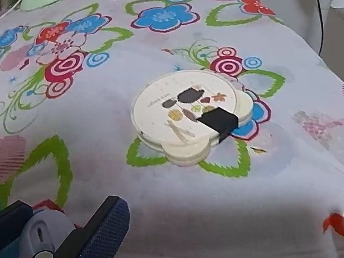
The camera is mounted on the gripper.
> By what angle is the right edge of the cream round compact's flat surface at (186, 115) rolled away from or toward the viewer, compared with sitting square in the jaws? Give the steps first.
Normal (right, down, forward): x=-0.18, y=-0.68, z=-0.71
Line between the fingertips: x=0.97, y=0.01, z=-0.22
Result: 1 degree toward
